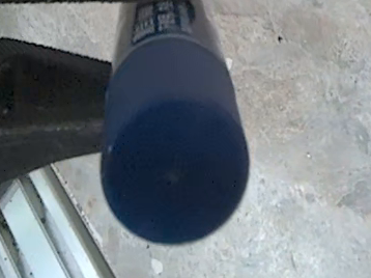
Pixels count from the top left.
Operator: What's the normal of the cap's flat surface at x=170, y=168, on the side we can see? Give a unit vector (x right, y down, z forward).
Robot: (0.13, 0.43, -0.89)
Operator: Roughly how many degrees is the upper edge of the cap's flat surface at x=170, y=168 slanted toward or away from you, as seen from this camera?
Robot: Toward me by 28 degrees.
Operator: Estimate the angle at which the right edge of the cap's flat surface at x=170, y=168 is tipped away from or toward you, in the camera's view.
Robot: Away from me by 7 degrees.
